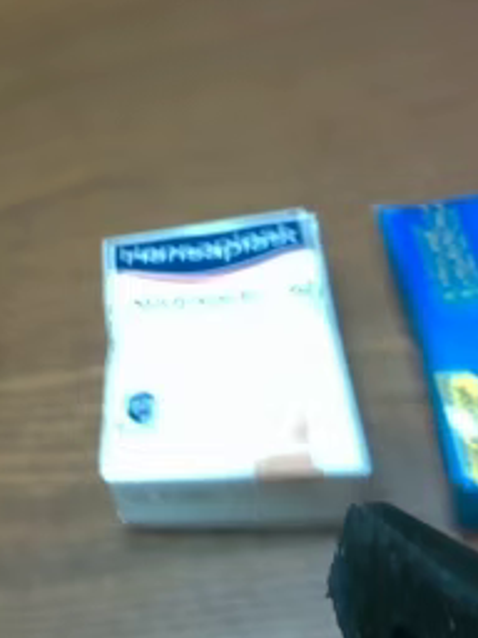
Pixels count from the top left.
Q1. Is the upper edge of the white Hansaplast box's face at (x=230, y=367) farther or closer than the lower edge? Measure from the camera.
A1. Farther

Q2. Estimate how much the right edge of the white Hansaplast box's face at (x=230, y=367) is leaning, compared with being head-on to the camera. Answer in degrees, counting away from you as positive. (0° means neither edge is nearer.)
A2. -8

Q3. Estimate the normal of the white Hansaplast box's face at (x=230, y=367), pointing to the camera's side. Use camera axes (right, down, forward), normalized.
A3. [-0.11, -0.59, -0.80]

